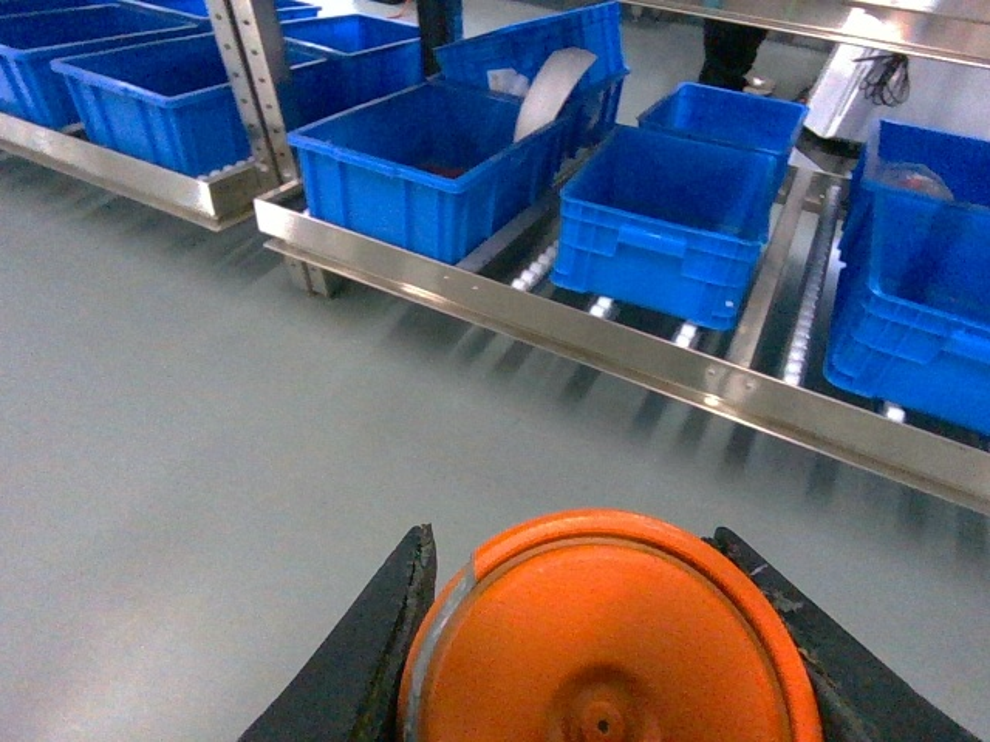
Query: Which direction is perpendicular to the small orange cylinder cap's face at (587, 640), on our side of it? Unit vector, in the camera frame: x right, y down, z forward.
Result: [-0.08, -0.43, -0.90]
